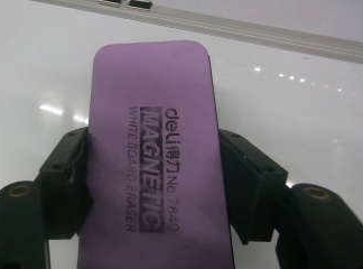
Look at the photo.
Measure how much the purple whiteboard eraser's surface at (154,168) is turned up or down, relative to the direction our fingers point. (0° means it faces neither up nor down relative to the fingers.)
up by 35 deg
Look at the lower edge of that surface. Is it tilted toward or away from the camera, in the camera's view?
toward the camera
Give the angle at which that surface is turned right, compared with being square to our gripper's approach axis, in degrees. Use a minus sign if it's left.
-8
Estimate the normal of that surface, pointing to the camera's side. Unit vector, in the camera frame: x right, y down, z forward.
x=0.11, y=-0.29, z=-0.95
